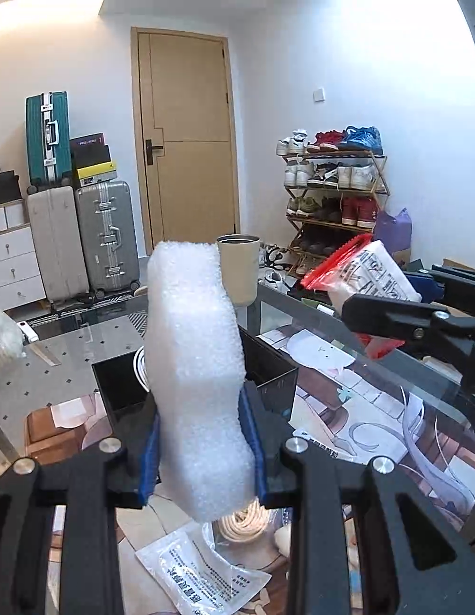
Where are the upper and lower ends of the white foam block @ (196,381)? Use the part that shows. (178,240) and (217,520)
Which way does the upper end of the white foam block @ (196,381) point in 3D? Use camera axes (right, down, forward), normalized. (-0.17, -0.95, 0.26)
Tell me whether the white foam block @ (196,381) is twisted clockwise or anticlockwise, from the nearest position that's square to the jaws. Anticlockwise.
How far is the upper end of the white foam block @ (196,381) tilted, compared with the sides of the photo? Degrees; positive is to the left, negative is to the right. 8
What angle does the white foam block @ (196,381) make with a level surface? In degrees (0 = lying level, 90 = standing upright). 50 degrees.
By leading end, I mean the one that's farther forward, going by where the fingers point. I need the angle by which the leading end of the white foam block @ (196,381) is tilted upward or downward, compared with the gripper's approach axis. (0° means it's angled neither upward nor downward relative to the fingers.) Up by 59 degrees.
